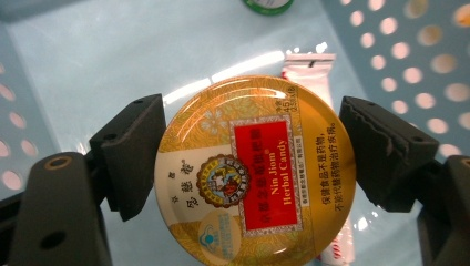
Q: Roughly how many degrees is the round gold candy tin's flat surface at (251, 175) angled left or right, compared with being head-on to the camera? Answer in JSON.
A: {"direction": "right", "degrees": 8}
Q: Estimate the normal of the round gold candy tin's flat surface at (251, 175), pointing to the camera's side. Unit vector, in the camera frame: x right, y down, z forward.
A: [0.06, -0.02, -1.00]
